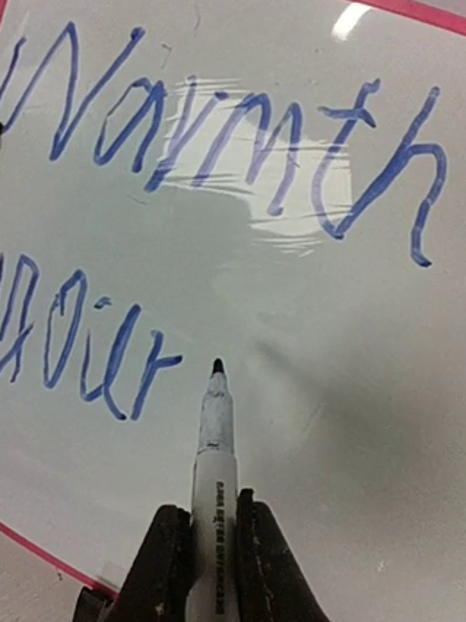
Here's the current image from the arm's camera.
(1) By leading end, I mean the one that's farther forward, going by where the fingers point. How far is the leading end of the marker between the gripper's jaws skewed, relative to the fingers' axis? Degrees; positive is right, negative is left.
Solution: 1
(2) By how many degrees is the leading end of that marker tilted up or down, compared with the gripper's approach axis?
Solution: 6 degrees down
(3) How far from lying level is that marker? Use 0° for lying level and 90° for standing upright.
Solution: 26 degrees
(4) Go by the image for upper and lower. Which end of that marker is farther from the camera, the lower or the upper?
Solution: Upper
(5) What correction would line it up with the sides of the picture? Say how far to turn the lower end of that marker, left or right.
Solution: Turn it 1 degree right
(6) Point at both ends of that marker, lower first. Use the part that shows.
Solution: (x=212, y=621) and (x=217, y=359)
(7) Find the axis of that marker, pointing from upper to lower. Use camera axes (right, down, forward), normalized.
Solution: (0.02, 0.42, -0.91)
